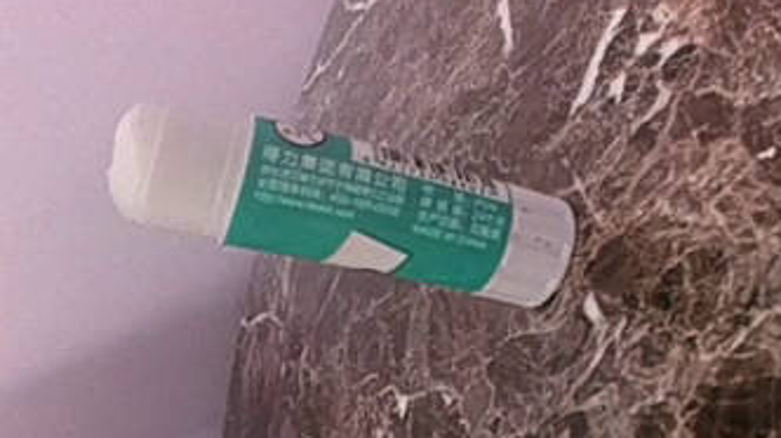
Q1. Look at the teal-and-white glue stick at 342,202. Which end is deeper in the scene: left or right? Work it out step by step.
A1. Ends: left 109,159; right 569,259
Axis, right to left (right, down, forward): x=-0.93, y=-0.24, z=-0.26
Result: Right.

